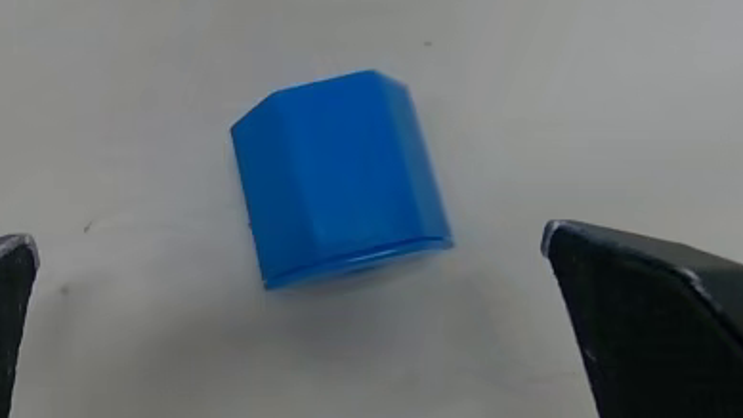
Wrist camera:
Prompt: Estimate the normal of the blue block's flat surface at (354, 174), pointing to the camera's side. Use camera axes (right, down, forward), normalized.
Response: [0.09, -0.31, -0.95]

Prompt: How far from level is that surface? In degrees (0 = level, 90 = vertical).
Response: 9°

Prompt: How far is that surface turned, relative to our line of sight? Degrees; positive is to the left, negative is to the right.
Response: -4

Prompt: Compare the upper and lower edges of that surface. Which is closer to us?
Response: lower

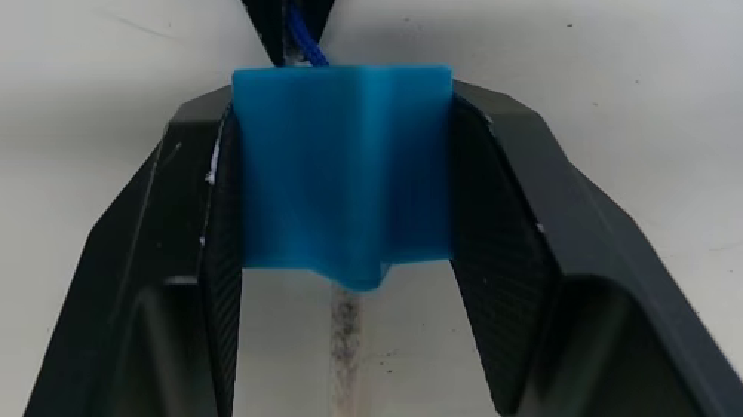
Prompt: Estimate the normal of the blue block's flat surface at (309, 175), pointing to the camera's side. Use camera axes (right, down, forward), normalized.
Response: [-0.16, 0.23, -0.96]

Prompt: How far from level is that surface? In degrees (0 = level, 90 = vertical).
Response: 17°

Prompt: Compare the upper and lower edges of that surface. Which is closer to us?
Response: upper

